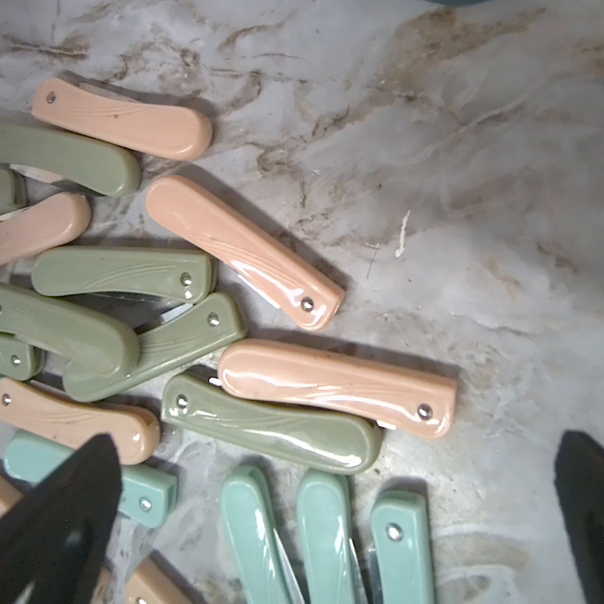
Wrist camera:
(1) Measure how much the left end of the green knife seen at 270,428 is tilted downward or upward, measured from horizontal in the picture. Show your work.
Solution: Ends: left 160,400; right 379,456
Result: 14 degrees up
